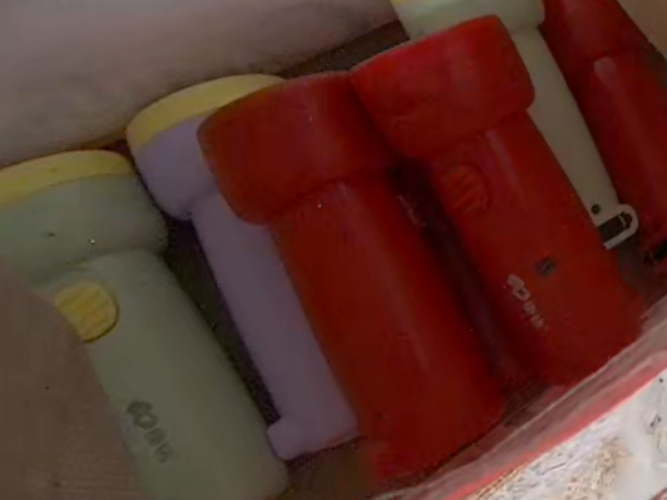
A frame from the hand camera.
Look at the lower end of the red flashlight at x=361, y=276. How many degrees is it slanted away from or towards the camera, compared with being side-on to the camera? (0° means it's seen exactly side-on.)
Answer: 3° towards
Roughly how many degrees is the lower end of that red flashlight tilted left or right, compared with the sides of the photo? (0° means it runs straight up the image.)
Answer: 26° right
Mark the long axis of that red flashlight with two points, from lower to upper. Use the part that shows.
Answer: x=451, y=457 and x=268, y=88
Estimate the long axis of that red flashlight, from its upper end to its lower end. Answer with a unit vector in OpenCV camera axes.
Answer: (0.41, 0.91, -0.09)
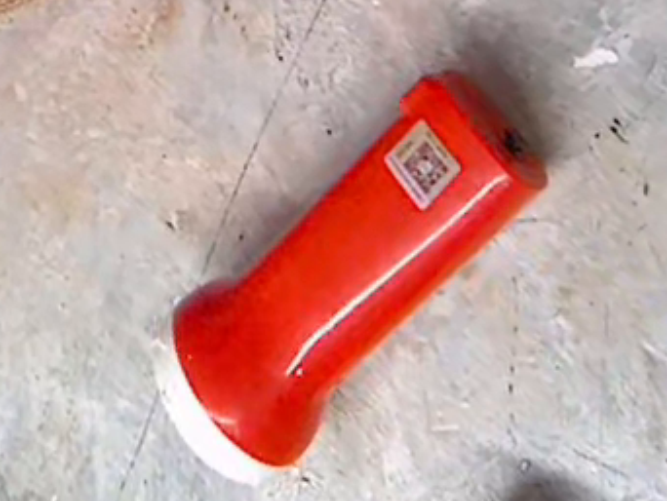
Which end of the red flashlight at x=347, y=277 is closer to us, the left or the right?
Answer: right
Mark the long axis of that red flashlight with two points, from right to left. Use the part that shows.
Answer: x=507, y=118 and x=183, y=439
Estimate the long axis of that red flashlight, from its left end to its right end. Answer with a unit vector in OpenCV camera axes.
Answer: (0.69, -0.62, -0.38)
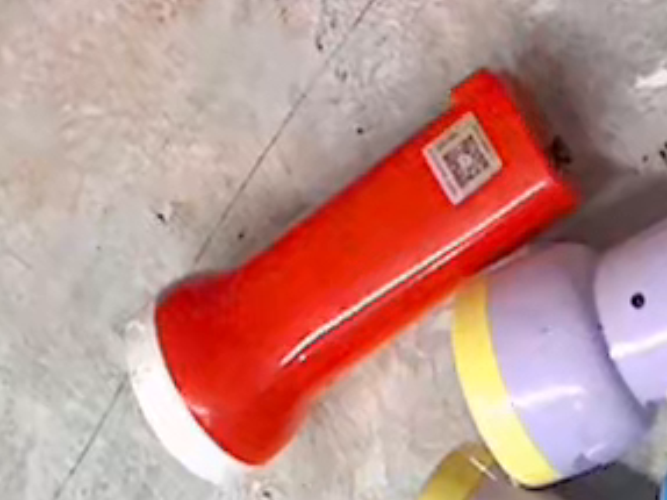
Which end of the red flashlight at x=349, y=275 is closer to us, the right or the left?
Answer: right
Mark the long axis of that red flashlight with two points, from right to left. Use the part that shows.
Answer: x=538, y=122 and x=154, y=433
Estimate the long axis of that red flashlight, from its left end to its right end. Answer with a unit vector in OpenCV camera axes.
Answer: (0.77, -0.58, -0.27)
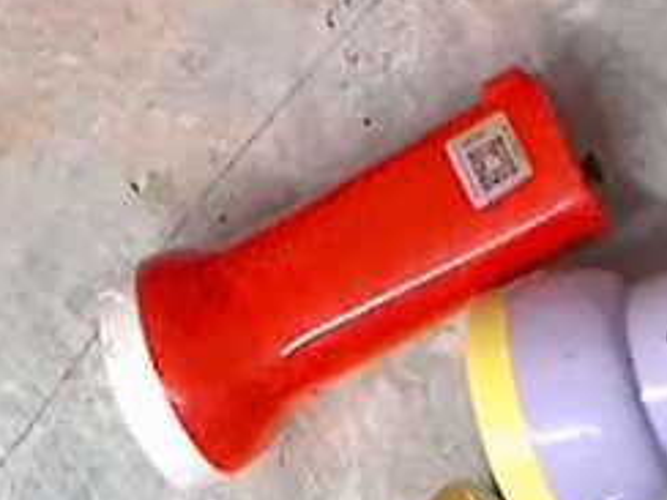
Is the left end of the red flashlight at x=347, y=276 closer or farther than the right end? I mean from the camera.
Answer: farther
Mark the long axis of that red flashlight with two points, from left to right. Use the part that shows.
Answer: x=117, y=407 and x=574, y=146
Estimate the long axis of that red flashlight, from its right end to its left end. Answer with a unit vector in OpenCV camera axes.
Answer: (-0.87, 0.46, 0.17)
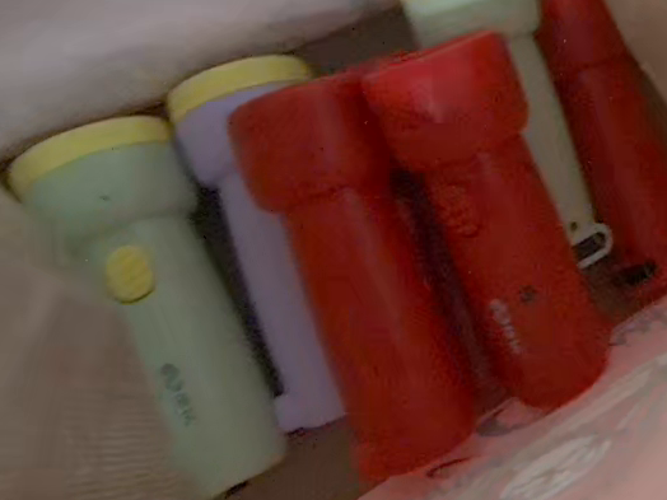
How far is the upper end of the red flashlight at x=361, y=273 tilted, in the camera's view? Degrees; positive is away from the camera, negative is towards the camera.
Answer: -4
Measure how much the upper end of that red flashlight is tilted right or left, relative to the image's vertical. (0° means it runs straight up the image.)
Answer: 20° left
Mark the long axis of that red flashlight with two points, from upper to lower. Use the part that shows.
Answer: x=292, y=84 and x=429, y=461
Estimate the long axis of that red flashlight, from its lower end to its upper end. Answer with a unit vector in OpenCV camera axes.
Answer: (-0.35, -0.94, -0.04)
